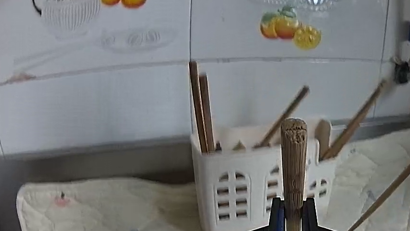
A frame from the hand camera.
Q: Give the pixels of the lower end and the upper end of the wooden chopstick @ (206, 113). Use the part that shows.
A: (212, 152) and (202, 73)
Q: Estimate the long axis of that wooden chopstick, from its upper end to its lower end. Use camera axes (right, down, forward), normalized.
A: [0.10, 0.78, 0.62]
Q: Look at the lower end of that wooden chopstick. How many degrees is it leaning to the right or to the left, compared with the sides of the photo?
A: 7° to the right.
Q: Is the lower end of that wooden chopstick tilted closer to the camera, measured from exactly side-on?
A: No.
